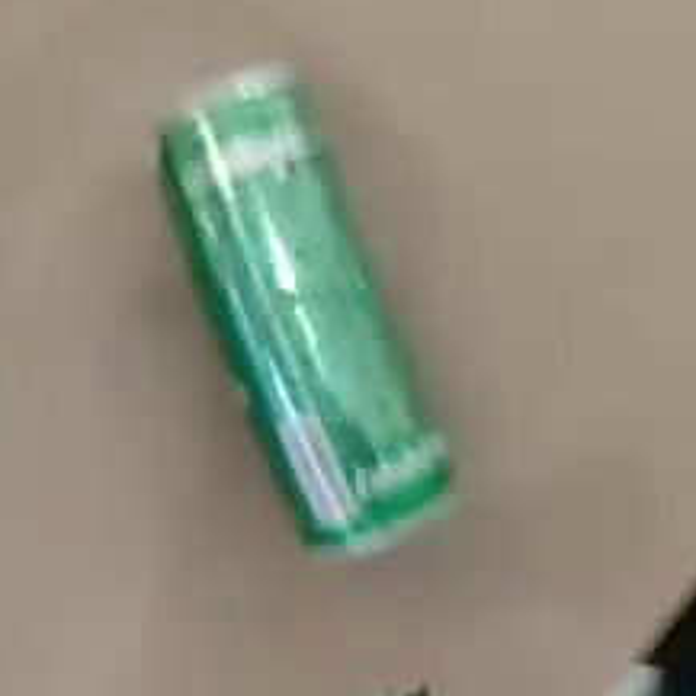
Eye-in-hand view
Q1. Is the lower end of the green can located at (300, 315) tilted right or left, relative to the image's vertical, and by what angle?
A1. Right by 20 degrees.

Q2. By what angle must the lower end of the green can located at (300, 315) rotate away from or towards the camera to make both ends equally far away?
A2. Turn it towards the camera by 4 degrees.

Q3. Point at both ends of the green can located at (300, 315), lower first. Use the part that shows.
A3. (391, 546) and (220, 79)

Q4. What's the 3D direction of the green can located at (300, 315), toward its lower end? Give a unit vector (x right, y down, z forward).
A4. (0.35, 0.93, 0.10)

